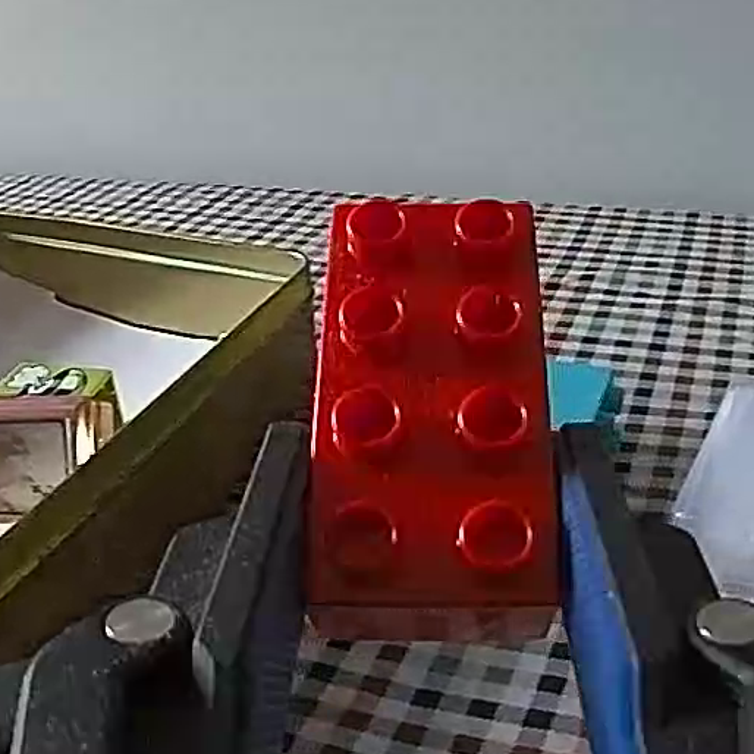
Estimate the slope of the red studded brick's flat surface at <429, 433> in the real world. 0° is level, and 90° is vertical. 31°.
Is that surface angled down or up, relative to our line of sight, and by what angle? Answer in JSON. {"direction": "up", "degrees": 25}
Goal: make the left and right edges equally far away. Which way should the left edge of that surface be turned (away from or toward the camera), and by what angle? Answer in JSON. {"turn": "none", "degrees": 0}
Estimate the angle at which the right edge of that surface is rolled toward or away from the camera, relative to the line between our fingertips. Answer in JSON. {"direction": "toward", "degrees": 1}
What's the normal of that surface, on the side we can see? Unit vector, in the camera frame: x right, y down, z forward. [-0.05, -0.47, -0.88]
